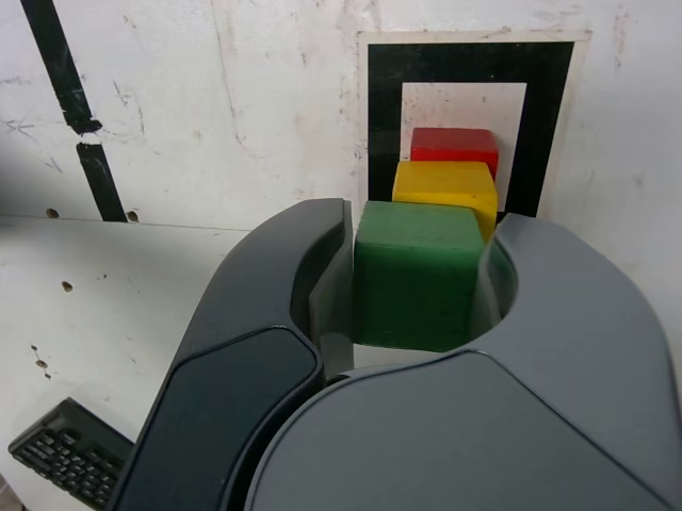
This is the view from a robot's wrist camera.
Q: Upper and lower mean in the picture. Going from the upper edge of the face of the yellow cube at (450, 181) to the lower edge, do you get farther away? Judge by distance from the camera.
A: No
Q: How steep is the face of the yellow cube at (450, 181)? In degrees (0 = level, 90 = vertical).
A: 89 degrees
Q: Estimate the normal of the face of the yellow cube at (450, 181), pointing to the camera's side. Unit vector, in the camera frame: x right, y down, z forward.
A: x=-0.02, y=-0.87, z=-0.49
